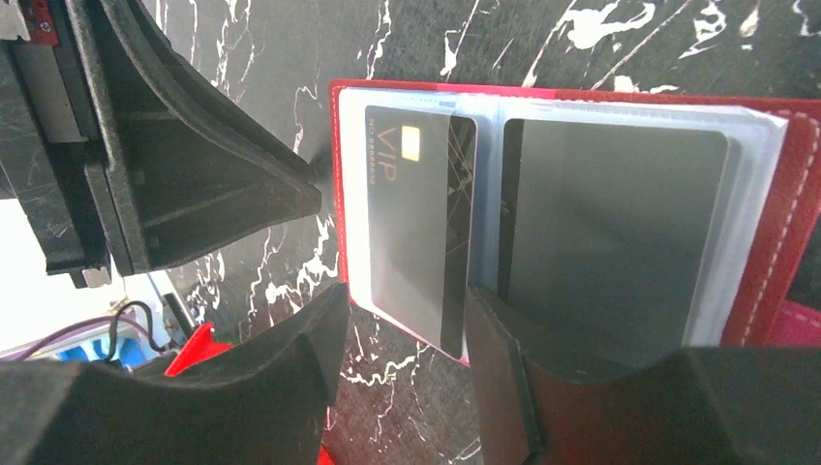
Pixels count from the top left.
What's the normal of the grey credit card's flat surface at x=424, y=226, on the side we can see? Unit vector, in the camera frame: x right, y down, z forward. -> x=-0.69, y=0.27, z=-0.67
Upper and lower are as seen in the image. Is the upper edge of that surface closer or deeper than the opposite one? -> Closer
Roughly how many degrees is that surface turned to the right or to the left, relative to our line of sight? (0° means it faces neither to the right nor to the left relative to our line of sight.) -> 44 degrees to the left
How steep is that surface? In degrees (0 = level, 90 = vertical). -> 2 degrees
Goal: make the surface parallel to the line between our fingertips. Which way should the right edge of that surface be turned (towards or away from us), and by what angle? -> Turn it 45 degrees away from us
